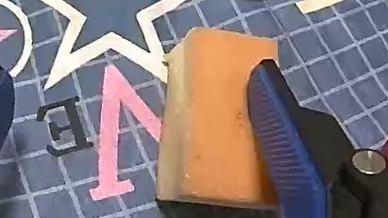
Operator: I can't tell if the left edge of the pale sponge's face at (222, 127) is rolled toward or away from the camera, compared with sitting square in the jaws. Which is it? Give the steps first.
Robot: Normal (right, down, forward): (0.30, -0.31, -0.90)
Line between the fingertips: (0.99, -0.02, 0.14)
Result: Toward.
